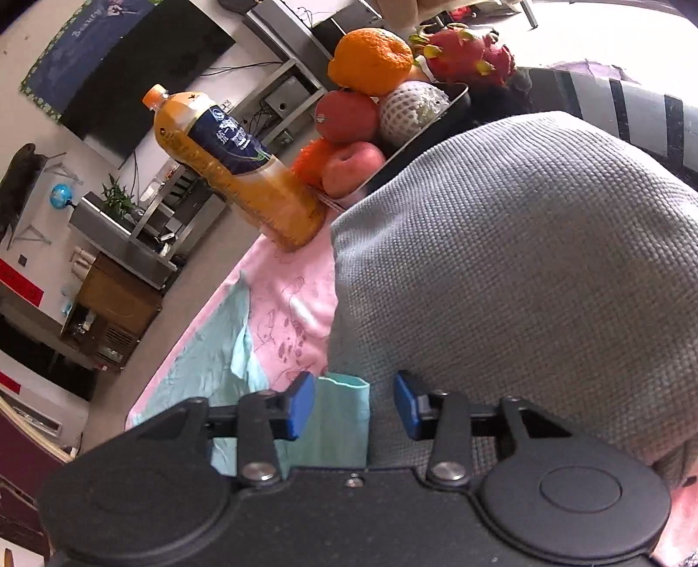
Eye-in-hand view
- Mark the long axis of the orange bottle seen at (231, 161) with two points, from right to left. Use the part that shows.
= (314, 237) and (149, 89)
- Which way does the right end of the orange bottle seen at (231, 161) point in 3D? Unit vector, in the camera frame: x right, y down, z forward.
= (0.60, 0.54, 0.59)
